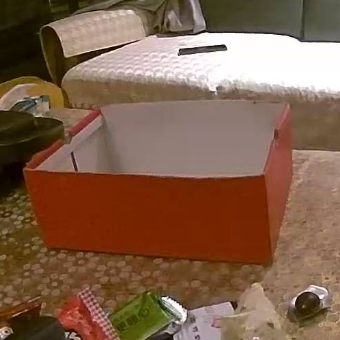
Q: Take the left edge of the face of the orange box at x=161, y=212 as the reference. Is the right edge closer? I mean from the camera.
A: yes
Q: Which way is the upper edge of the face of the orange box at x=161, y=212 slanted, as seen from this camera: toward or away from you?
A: toward me
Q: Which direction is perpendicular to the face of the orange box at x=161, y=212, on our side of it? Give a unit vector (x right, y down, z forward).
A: (-0.31, 0.51, -0.80)
